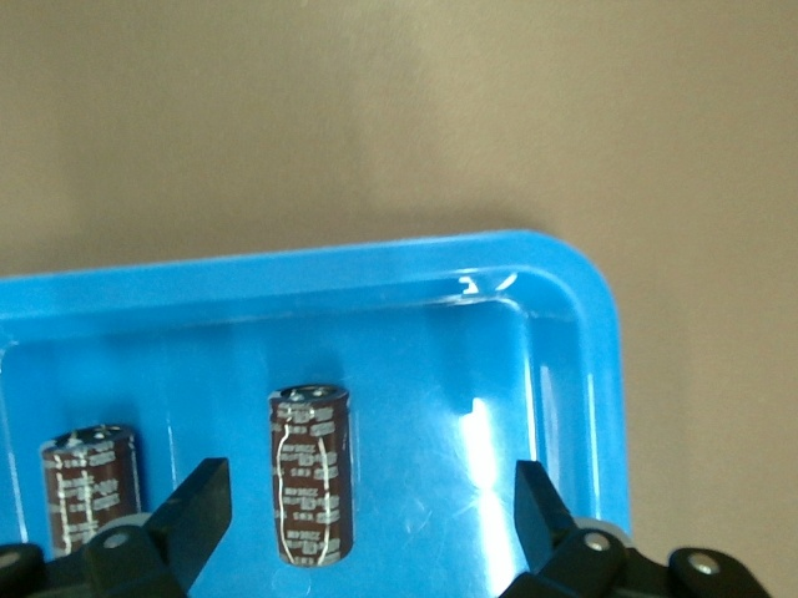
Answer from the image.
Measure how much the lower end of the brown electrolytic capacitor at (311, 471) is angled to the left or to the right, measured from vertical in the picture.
1 degree right

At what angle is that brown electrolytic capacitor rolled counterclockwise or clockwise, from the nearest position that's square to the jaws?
0 degrees

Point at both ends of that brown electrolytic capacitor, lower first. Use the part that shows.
(313, 567) and (309, 385)

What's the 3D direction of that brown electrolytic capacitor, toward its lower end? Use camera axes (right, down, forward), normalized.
x=0.01, y=1.00, z=0.01

